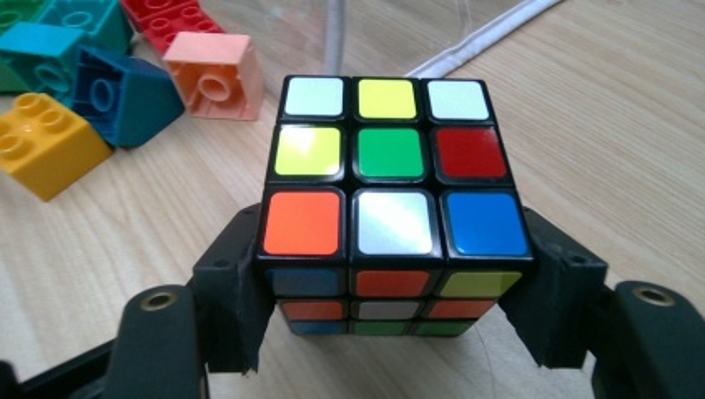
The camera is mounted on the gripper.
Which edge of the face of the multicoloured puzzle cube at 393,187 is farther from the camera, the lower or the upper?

upper

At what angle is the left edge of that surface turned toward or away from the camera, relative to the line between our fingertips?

0 degrees

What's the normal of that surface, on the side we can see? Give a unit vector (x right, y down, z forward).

[0.01, -0.52, -0.86]

